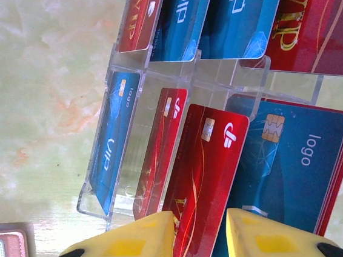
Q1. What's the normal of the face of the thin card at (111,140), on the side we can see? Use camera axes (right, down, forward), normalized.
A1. [-0.84, -0.15, -0.53]

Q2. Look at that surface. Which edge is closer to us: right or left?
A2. right

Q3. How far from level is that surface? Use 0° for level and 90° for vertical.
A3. 60°

